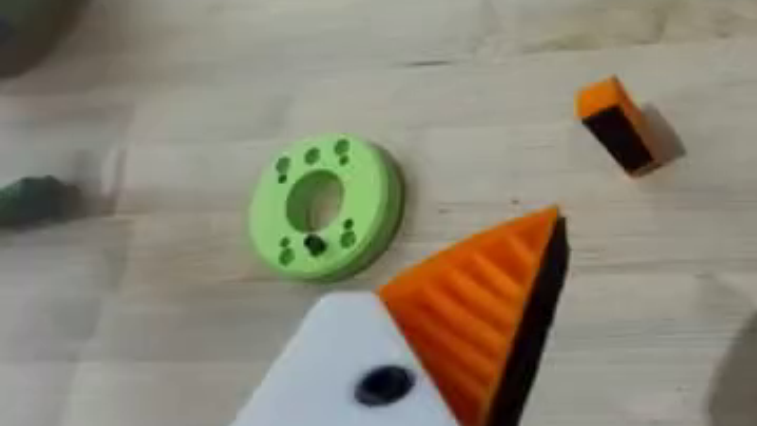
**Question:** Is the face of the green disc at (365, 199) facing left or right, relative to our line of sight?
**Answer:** left

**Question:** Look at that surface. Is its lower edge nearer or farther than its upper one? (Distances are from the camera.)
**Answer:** nearer

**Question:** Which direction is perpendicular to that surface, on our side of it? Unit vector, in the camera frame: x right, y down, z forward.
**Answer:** [-0.54, -0.27, -0.80]

